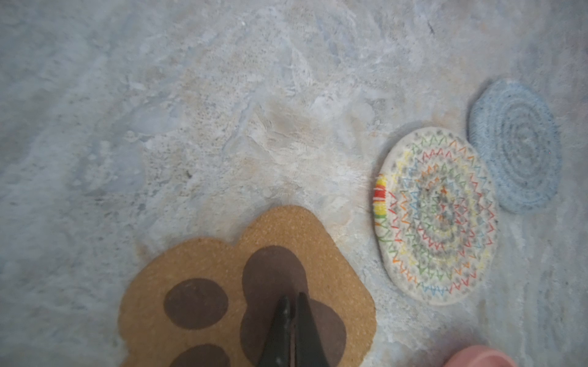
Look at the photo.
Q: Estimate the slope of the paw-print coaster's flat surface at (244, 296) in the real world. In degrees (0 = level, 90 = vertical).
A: 1°
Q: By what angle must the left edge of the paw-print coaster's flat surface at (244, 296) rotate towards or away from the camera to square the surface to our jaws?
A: turn it 16° away from the camera
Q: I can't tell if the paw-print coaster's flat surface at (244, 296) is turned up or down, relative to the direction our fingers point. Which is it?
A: up
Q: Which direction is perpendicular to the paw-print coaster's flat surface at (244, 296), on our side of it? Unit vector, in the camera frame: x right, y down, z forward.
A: x=0.29, y=-0.09, z=-0.95
